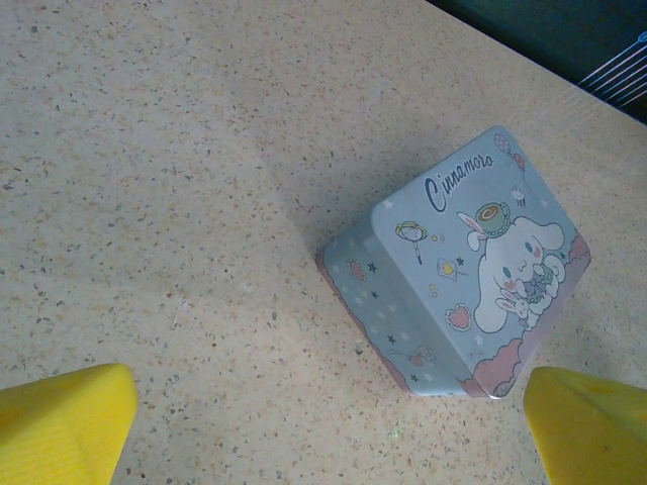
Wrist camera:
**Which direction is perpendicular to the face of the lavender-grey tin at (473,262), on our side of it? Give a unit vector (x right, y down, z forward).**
(0.44, -0.33, -0.83)

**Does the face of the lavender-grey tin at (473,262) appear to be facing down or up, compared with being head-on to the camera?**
up

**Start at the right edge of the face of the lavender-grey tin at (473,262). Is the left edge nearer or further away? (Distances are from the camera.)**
nearer

